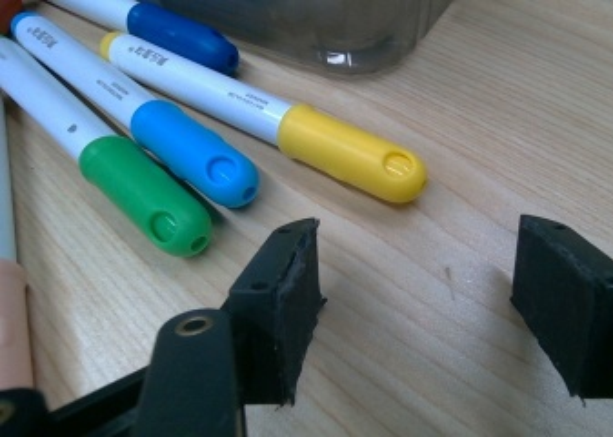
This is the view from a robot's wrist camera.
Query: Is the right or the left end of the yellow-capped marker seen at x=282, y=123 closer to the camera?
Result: The right end
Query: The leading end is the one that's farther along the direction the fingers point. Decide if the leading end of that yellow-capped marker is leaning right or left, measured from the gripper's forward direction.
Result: Left
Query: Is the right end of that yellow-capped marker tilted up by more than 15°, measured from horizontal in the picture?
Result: No
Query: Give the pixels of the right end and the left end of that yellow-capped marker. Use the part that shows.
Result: x=423, y=187 and x=102, y=40
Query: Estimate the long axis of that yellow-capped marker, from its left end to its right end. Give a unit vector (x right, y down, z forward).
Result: x=0.79, y=0.43, z=-0.44
